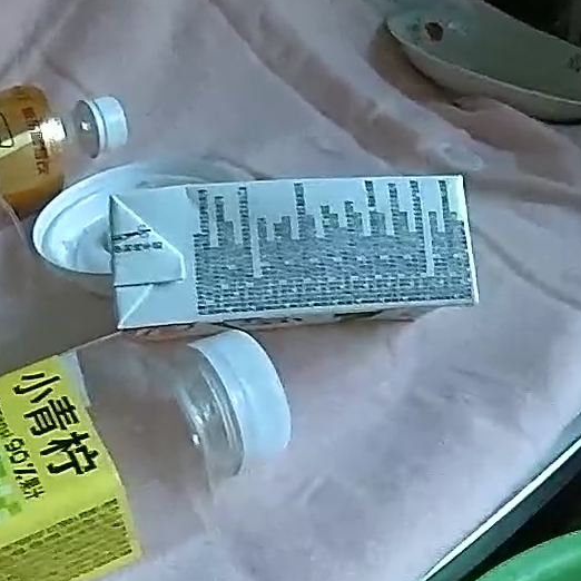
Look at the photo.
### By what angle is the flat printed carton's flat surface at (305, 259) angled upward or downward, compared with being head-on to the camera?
9 degrees up.

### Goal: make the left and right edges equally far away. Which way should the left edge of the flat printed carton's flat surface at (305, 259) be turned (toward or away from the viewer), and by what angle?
Turn it 7 degrees away from the viewer.

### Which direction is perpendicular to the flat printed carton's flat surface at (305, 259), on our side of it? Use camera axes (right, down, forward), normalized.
x=0.11, y=-0.11, z=-0.99

